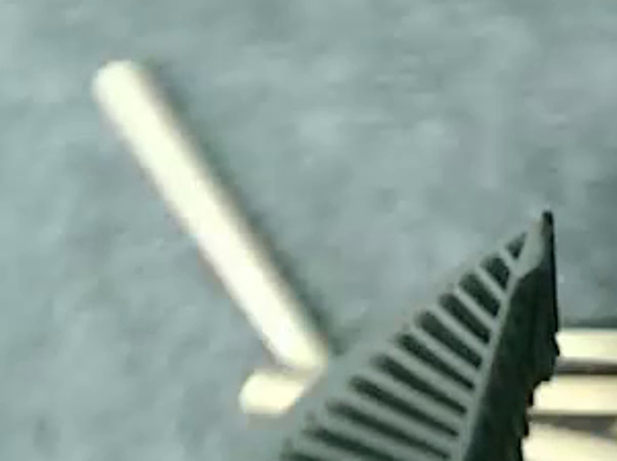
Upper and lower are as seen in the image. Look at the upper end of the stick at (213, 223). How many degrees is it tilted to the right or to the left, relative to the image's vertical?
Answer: left by 33 degrees
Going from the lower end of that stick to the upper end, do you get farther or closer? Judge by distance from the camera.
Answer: farther
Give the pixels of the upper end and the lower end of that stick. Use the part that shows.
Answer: (110, 64) and (310, 373)
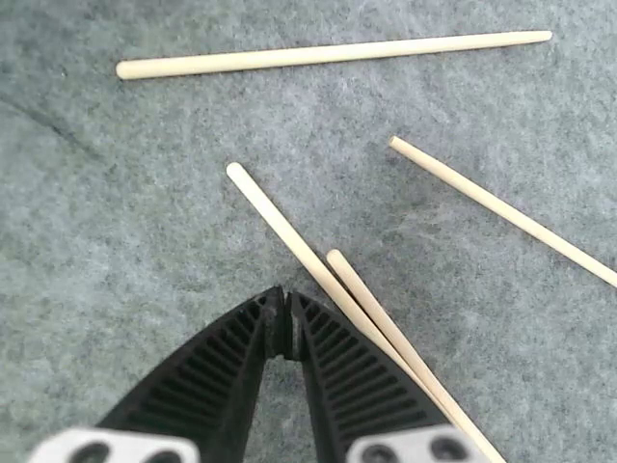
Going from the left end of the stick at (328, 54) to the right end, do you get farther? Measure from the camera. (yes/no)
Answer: yes
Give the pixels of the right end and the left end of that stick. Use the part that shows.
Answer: (551, 36) and (116, 71)
